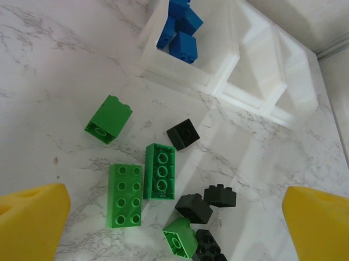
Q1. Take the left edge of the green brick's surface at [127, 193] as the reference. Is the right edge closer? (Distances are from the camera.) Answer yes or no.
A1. No

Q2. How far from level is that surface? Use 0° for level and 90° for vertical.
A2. 2 deg

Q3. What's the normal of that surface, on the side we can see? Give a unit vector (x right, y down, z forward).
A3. [0.56, -0.27, -0.78]

